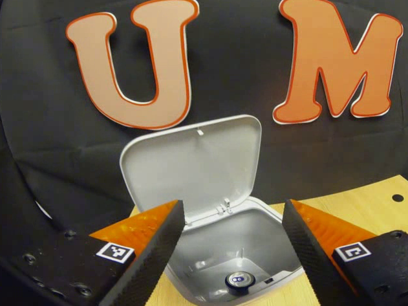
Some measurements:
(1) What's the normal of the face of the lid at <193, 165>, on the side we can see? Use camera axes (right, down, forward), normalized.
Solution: x=0.42, y=0.49, z=-0.76
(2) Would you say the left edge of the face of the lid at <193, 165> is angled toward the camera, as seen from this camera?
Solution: yep
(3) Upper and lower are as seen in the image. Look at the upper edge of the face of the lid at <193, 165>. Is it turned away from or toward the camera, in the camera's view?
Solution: toward the camera
